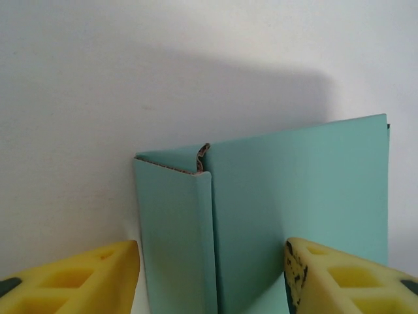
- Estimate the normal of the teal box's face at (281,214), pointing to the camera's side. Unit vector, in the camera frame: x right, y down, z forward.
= (0.61, 0.05, -0.79)
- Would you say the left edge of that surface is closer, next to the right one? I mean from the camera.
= yes
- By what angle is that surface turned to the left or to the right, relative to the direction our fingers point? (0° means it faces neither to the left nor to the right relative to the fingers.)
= right by 41°
